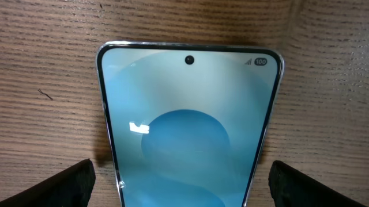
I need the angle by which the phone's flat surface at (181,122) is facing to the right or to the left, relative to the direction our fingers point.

Right by 1 degree.

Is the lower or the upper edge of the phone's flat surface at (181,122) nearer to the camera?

Upper.

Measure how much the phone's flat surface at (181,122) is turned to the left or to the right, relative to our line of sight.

Left by 1 degree.

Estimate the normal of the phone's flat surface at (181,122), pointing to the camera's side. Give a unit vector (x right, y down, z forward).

[0.00, 0.43, -0.90]

